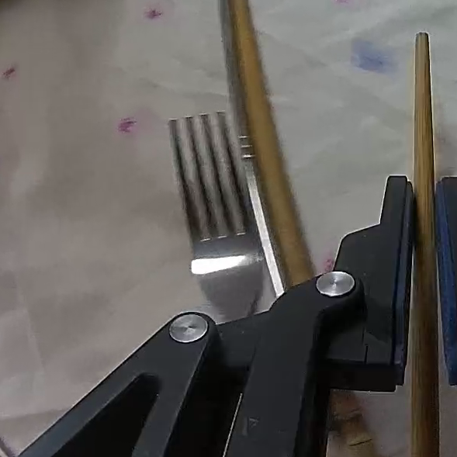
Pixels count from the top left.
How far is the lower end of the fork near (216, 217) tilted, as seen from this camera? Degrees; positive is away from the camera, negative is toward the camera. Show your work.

Ends: lower (242, 318); upper (197, 114)
Axis, upper to lower (right, down, forward): (0.20, 0.94, -0.28)
Result: -19

